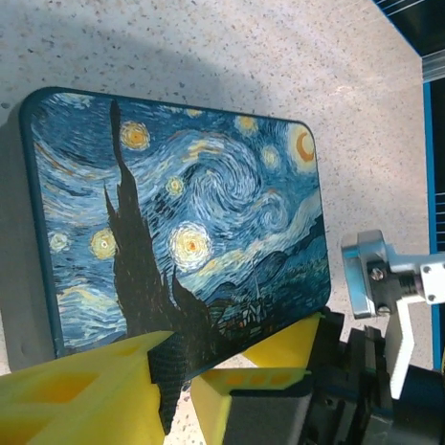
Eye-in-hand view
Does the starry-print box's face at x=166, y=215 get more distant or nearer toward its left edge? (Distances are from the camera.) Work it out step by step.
Normal (right, down, forward): [0.63, -0.04, -0.77]
Result: nearer
